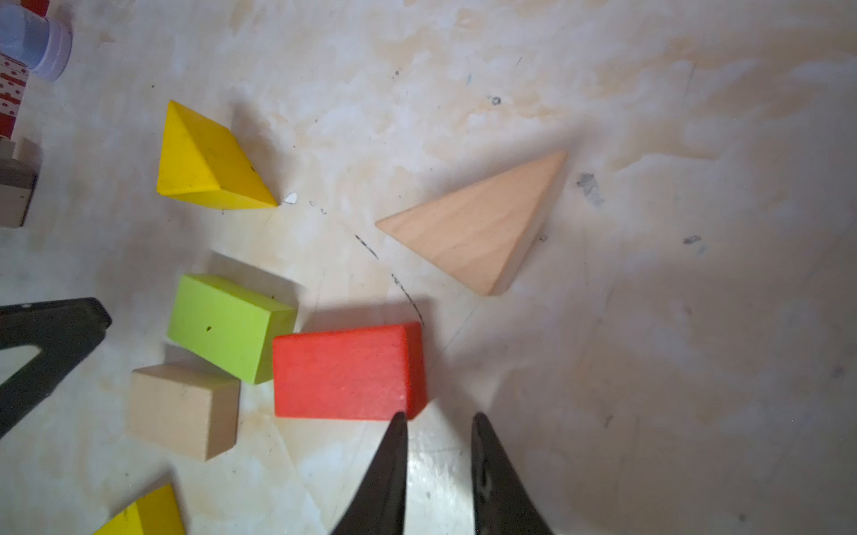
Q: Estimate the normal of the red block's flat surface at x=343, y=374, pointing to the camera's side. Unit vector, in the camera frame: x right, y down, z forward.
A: x=-0.34, y=-0.03, z=-0.94
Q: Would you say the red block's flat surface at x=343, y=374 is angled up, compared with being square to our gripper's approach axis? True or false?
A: True.
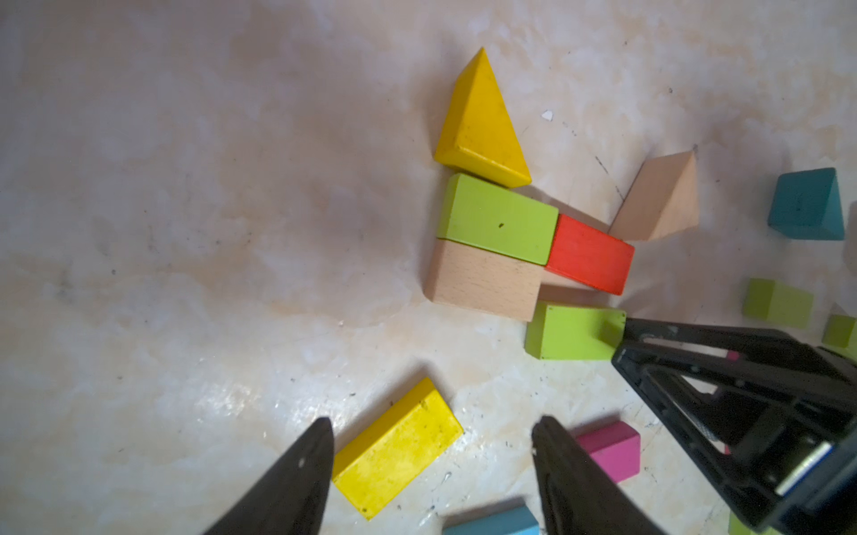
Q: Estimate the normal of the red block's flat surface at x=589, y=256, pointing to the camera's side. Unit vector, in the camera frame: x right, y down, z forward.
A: x=0.30, y=0.12, z=-0.95
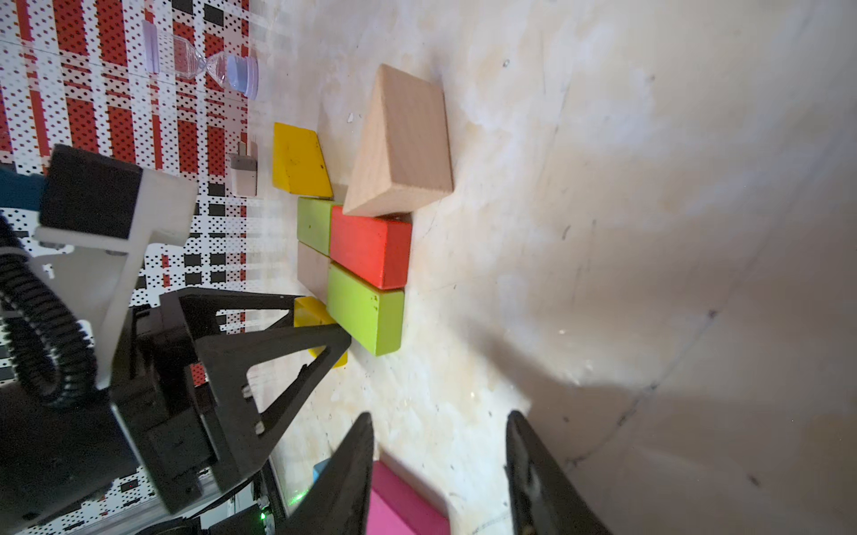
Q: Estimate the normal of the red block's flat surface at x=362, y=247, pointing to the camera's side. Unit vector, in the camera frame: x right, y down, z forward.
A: x=-0.76, y=0.07, z=-0.65
